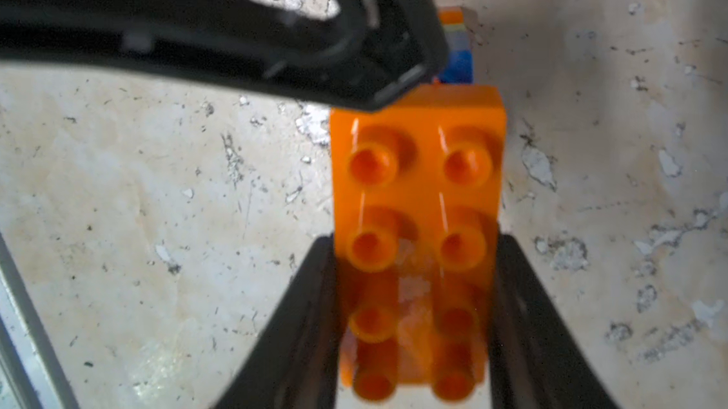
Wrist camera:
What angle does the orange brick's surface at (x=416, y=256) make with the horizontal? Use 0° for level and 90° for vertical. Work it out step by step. Normal (right, down, forward): (-0.11, 0.57, -0.81)
Up: (-0.15, 0.52, -0.84)
Result: 4 degrees
